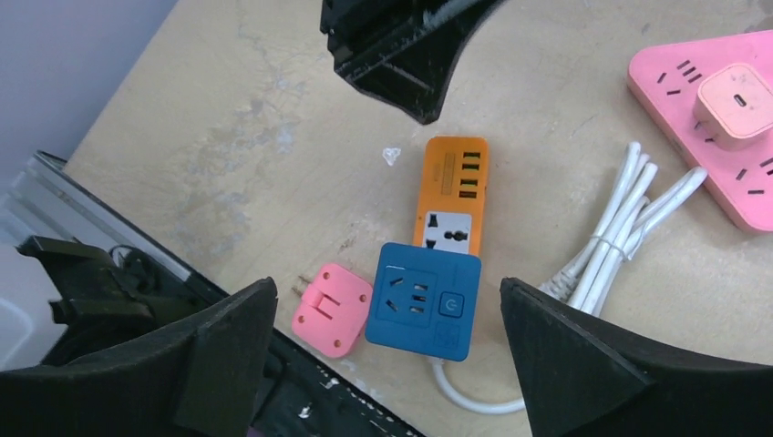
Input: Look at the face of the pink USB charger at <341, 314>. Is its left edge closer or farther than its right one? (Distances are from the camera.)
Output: farther
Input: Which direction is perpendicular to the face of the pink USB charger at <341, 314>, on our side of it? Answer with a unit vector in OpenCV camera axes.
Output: x=-0.23, y=-0.24, z=-0.94
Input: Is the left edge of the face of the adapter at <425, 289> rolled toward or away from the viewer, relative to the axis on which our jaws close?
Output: away from the viewer
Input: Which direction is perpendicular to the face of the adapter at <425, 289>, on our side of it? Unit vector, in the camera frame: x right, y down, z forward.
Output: x=-0.21, y=-0.26, z=-0.94
